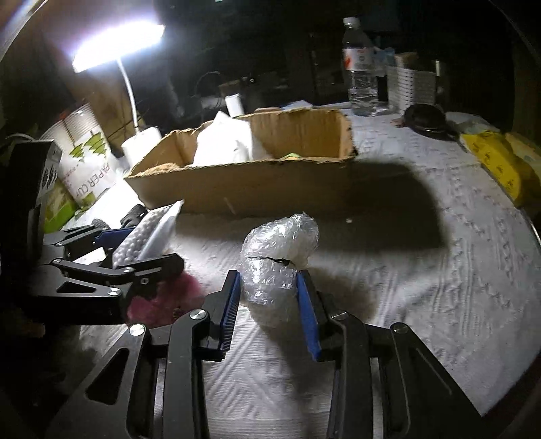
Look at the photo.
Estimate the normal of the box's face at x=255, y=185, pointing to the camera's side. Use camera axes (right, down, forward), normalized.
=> [-0.21, 0.81, -0.54]
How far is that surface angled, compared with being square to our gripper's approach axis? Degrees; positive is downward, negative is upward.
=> 42
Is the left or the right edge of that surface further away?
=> left
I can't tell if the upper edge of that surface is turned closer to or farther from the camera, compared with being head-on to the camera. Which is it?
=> closer
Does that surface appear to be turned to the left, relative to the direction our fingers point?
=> yes
